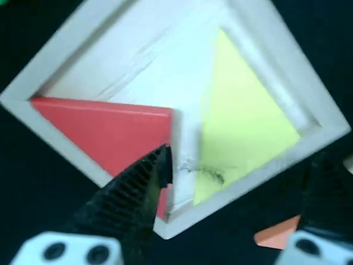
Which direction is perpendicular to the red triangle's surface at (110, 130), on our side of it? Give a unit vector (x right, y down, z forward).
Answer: (-0.05, 0.51, -0.86)
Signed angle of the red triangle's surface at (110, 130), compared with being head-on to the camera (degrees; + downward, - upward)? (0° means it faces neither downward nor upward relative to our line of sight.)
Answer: 31
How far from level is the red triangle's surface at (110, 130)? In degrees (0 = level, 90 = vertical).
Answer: 3°
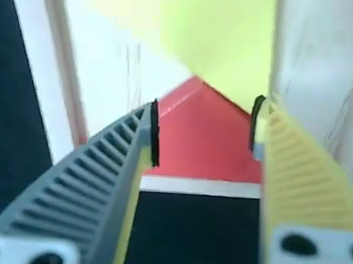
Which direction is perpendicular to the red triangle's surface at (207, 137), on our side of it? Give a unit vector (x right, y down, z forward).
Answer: (-0.07, 0.72, -0.69)
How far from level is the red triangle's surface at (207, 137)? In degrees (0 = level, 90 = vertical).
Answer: 2°
